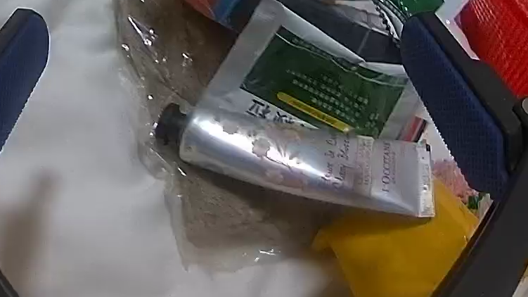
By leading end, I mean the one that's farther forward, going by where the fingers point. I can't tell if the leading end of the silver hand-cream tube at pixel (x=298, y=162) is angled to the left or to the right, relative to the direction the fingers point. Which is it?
left
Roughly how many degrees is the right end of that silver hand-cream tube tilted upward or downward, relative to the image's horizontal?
down by 13 deg
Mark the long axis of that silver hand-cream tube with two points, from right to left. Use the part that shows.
(x=442, y=184) and (x=158, y=121)
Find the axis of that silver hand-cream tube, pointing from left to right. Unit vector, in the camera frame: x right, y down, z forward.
x=0.96, y=0.28, z=0.00
